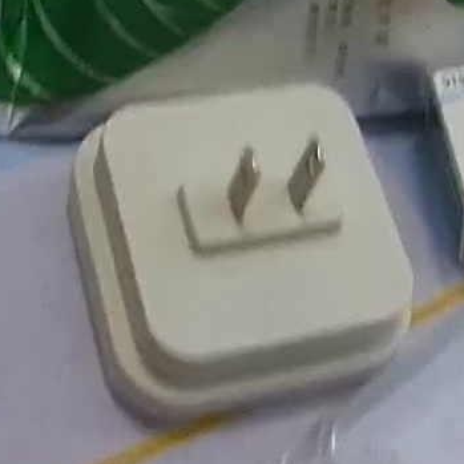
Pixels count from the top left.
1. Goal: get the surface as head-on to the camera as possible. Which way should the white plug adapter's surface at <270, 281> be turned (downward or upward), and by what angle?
Turn it 22° downward
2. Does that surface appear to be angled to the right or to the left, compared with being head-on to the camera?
To the right
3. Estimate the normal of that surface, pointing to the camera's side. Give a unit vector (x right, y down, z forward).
(0.20, -0.41, -0.89)
